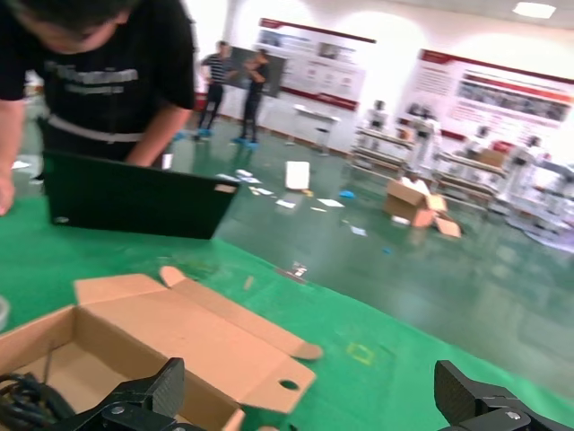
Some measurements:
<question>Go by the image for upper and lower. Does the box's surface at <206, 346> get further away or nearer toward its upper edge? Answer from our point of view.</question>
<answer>Further away</answer>
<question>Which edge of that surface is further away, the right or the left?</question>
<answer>Right</answer>
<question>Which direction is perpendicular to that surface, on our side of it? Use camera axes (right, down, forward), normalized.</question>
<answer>[0.36, -0.93, -0.05]</answer>
